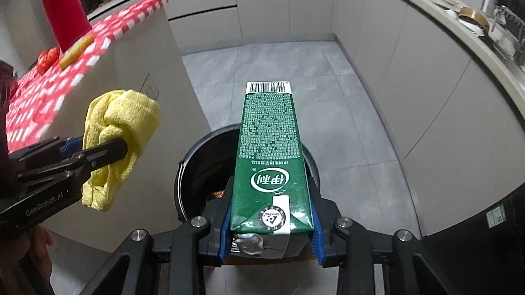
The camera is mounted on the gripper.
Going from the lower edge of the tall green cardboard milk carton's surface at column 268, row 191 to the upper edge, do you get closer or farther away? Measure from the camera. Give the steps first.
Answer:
Normal (right, down, forward): x=-0.06, y=-0.61, z=-0.79
Result: Farther away
